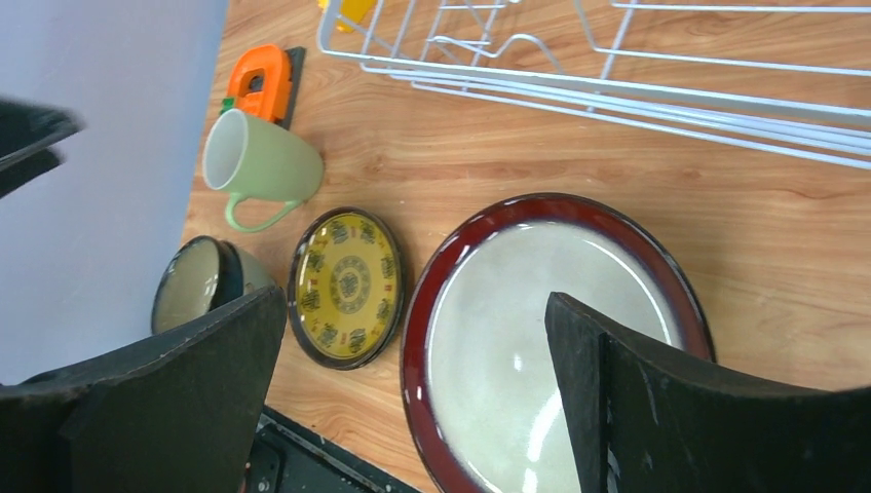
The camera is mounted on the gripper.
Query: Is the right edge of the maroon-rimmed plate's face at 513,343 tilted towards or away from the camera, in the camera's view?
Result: Towards.
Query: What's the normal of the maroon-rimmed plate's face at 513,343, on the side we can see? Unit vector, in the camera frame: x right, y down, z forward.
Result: x=-0.68, y=-0.16, z=-0.72
